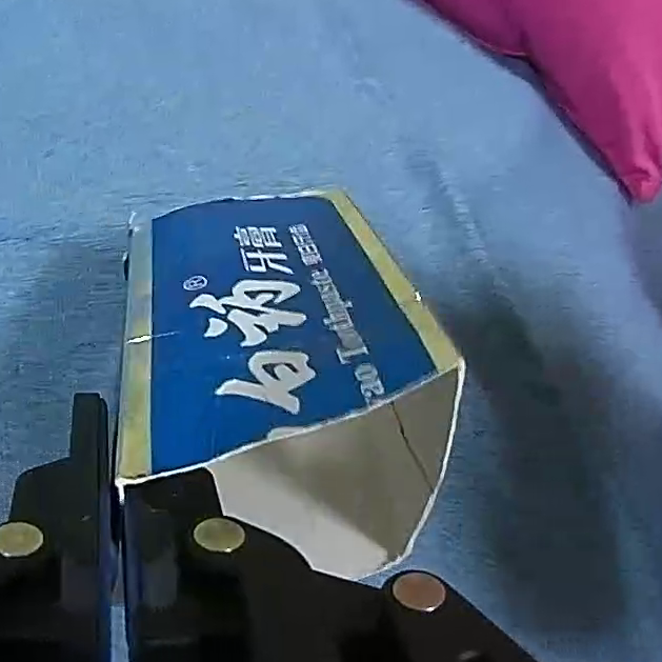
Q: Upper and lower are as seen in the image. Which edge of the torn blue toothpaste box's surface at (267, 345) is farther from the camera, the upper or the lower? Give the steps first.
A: Normal (right, down, forward): (0.03, -0.80, -0.61)
Result: The upper edge
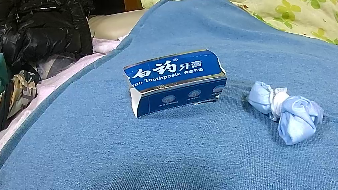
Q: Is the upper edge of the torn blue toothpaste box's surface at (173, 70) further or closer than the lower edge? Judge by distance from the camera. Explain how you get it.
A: Normal (right, down, forward): (-0.08, -0.74, -0.67)
Result: Further
